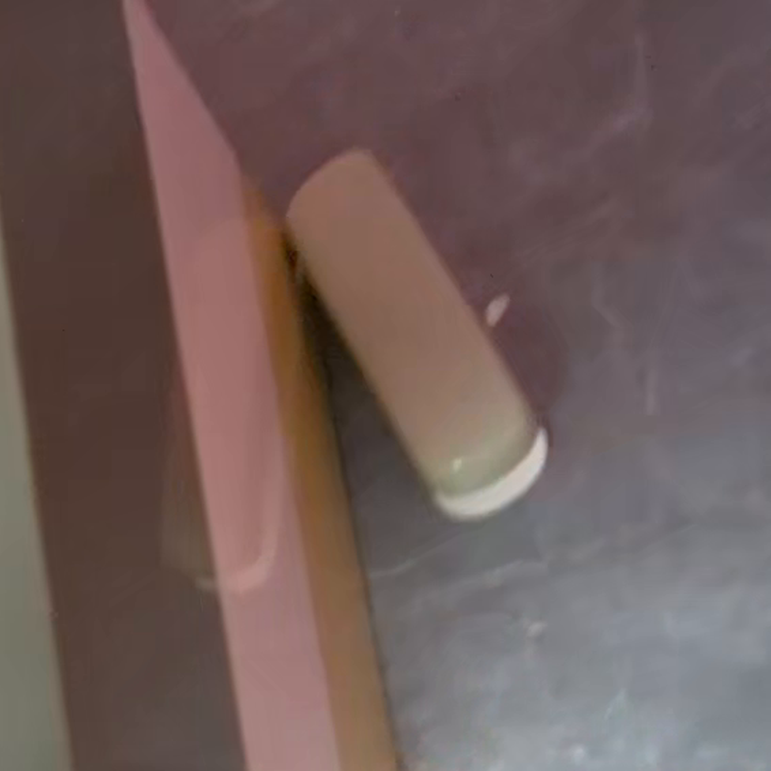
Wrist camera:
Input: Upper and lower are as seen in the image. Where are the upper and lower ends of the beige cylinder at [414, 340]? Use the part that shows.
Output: [318, 169] and [506, 506]
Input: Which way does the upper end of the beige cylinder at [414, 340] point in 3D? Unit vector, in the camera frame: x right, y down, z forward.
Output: x=-0.47, y=-0.78, z=0.42
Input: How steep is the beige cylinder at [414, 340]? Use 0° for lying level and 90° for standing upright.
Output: 1 degree
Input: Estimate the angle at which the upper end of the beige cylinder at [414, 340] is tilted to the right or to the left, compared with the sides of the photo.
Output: 29 degrees left
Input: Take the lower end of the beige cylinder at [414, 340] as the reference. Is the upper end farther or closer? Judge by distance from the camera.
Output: Farther
